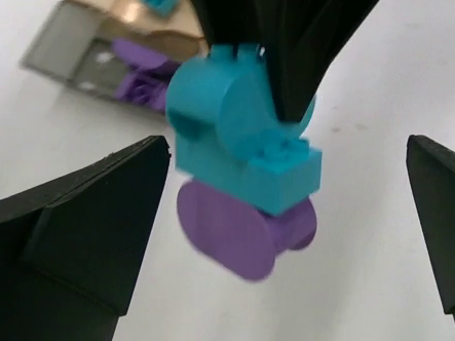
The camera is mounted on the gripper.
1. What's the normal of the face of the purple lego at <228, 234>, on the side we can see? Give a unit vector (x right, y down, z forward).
x=-0.71, y=0.27, z=-0.64
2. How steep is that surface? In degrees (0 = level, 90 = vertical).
46°
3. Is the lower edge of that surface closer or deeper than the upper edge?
Deeper
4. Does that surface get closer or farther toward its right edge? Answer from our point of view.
Closer
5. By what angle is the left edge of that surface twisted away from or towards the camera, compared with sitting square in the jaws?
36° away from the camera
